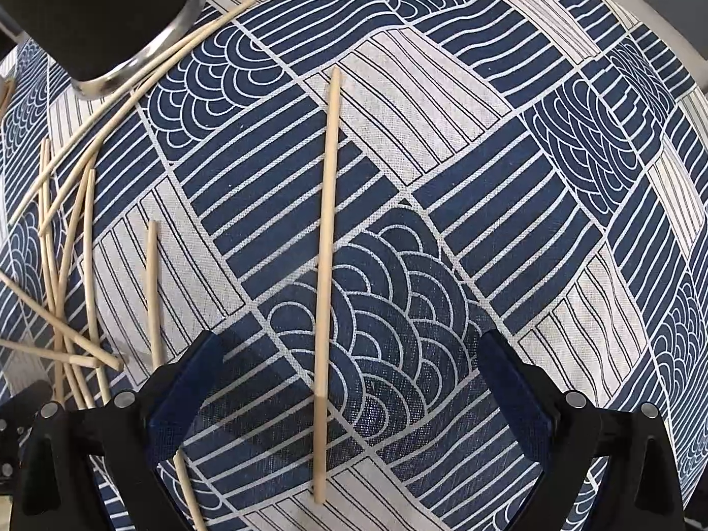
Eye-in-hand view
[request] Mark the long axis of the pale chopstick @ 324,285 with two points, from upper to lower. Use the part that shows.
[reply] 336,66 and 318,503
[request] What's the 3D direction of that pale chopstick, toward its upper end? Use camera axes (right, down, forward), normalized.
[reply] x=0.03, y=-0.99, z=0.10
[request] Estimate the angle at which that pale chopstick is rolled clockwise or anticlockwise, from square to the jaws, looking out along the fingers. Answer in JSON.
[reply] {"direction": "clockwise", "degrees": 2}
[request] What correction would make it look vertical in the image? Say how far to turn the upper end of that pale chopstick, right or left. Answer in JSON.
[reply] {"turn": "left", "degrees": 2}
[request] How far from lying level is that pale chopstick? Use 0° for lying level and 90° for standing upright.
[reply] 0 degrees.
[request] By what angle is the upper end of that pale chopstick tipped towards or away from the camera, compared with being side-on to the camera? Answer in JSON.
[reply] {"direction": "away", "degrees": 3}
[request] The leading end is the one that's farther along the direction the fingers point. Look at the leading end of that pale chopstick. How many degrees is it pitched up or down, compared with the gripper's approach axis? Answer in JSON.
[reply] {"direction": "up", "degrees": 66}
